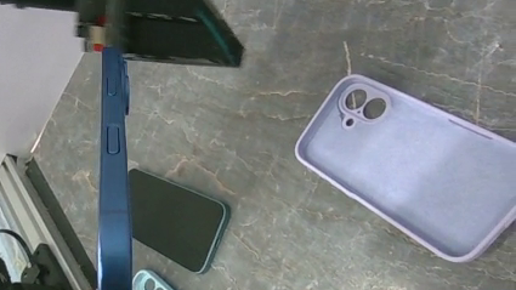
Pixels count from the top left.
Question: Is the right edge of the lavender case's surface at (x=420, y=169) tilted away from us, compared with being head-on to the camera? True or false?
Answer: false

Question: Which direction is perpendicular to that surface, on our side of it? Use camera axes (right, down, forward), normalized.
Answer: (-0.54, -0.30, -0.79)

